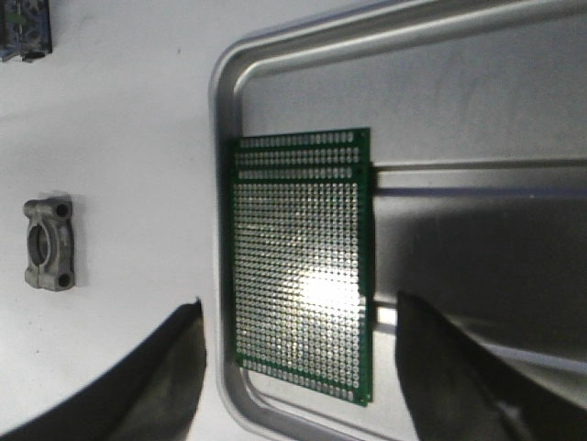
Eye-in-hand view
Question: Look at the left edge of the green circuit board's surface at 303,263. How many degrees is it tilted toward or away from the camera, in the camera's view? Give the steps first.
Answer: Normal (right, down, forward): [-0.59, 0.10, -0.80]
Result: away from the camera by 36°

